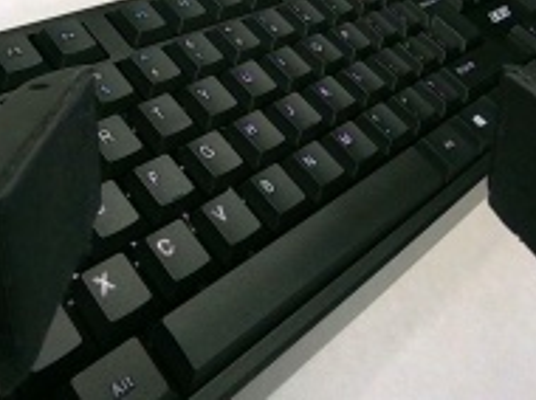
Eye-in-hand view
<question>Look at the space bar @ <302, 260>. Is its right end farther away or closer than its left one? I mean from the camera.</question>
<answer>farther away</answer>
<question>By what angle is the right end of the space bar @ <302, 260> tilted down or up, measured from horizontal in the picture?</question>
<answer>38° up</answer>
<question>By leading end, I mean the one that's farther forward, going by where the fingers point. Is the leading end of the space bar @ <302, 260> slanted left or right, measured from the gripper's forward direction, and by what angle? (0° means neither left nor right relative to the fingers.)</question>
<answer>44° right</answer>
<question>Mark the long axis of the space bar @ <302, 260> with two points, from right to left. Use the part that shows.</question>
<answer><431, 159> and <166, 368></answer>
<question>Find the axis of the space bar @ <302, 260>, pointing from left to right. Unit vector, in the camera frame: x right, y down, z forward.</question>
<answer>[0.68, -0.43, 0.59]</answer>
